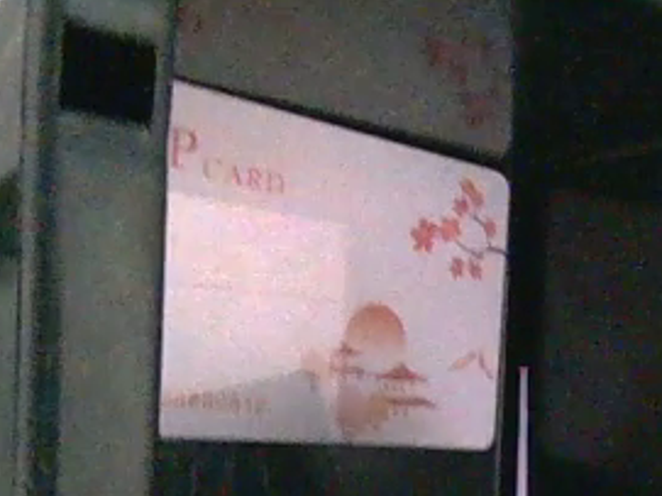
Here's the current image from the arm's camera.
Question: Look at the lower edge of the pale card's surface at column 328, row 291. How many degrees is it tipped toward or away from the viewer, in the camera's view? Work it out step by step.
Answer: Normal (right, down, forward): [0.48, -0.10, -0.87]
Result: 4° toward.

